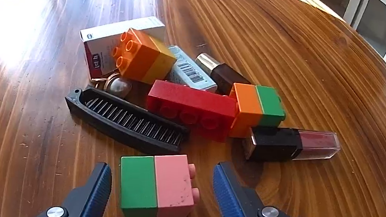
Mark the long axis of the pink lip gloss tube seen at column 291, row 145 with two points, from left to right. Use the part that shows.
column 242, row 144 and column 340, row 145
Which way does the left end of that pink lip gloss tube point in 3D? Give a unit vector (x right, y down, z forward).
[-0.99, -0.07, -0.14]
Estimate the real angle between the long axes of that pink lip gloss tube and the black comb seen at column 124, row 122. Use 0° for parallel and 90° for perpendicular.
25 deg
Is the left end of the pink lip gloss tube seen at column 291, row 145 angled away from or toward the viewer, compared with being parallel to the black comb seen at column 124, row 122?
toward
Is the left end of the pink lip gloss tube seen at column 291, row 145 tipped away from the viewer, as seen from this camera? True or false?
false
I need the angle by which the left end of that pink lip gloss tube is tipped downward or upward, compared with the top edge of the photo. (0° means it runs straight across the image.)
up by 1 deg
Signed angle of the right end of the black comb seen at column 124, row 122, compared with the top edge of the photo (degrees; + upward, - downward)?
-26
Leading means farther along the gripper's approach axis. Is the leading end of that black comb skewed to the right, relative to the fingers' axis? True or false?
false
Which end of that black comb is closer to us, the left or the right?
right
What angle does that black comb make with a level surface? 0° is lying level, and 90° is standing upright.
0 deg
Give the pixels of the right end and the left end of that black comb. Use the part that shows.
column 182, row 150 and column 67, row 94
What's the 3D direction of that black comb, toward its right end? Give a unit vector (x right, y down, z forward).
[0.91, 0.38, -0.15]
